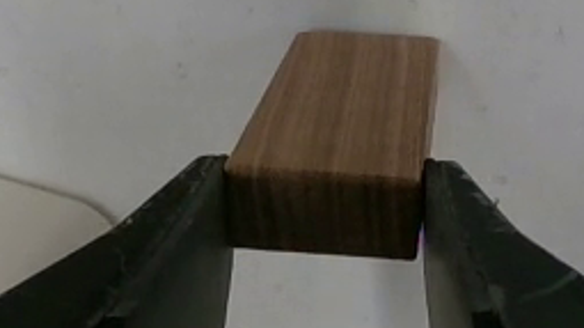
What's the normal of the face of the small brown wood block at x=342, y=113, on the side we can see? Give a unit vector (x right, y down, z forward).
[-0.01, -0.87, -0.50]
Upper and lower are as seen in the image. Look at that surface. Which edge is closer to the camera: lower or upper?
Lower
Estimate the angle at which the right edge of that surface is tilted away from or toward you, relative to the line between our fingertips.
2° away
